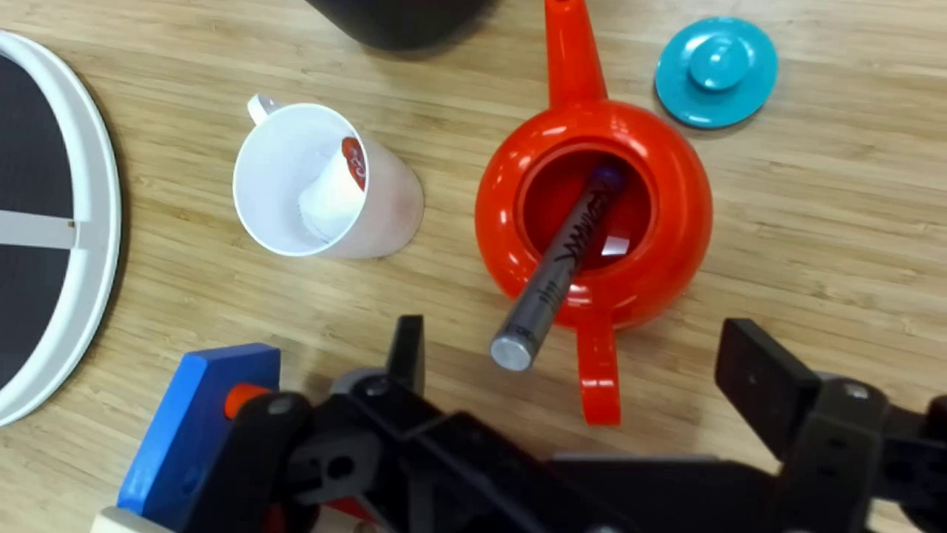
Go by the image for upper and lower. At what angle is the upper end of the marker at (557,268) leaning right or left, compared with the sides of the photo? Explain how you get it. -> Ends: upper (612,165); lower (504,368)
Result: 28 degrees right
